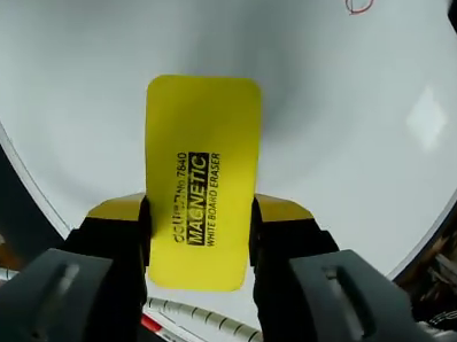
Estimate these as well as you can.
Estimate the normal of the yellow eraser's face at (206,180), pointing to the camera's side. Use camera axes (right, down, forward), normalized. (0.07, 0.24, -0.97)
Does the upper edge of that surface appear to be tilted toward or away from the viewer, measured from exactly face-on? Toward
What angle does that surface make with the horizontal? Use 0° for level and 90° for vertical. 3 degrees
